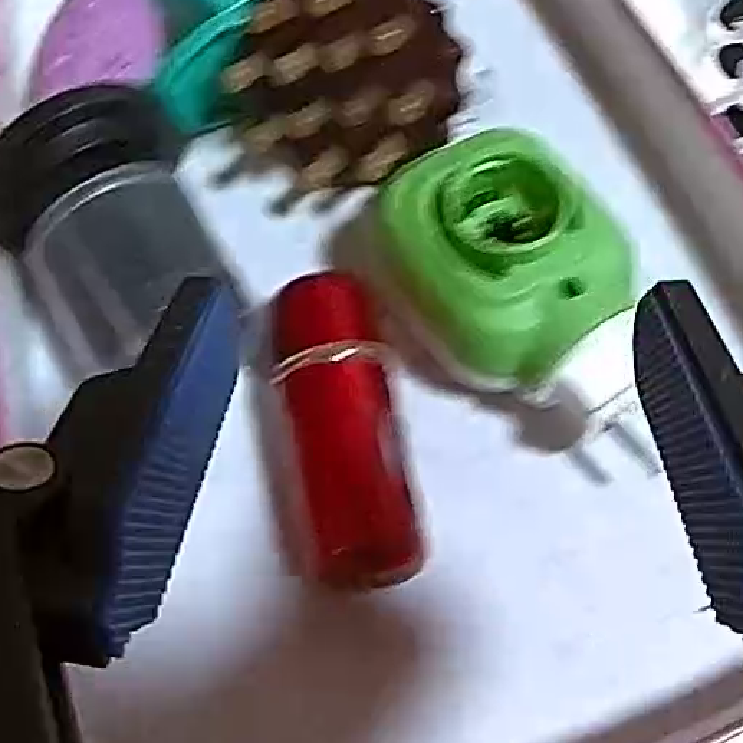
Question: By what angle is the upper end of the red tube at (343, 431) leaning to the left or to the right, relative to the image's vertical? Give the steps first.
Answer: Ends: upper (310, 274); lower (380, 587)
Result: Left by 13°

